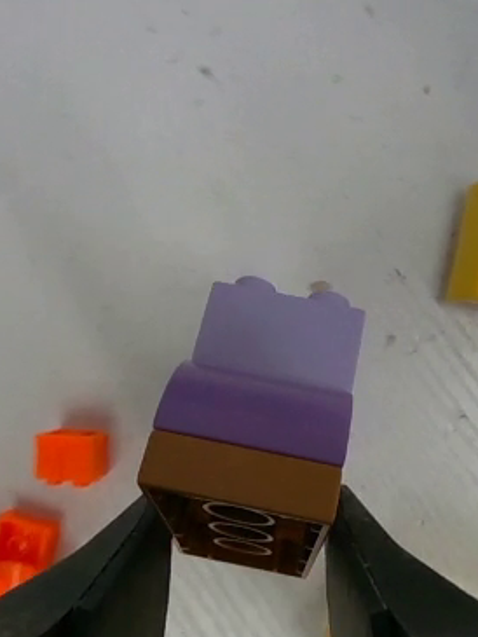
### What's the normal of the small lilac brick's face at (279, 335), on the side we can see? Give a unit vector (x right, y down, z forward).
x=0.00, y=-0.46, z=-0.89

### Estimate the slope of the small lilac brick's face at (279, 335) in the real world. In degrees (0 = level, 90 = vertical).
24 deg

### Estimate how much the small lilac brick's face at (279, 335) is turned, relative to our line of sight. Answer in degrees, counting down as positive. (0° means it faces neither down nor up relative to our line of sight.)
-26

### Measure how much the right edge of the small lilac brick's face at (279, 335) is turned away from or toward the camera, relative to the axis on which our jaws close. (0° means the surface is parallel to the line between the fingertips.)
4 deg away

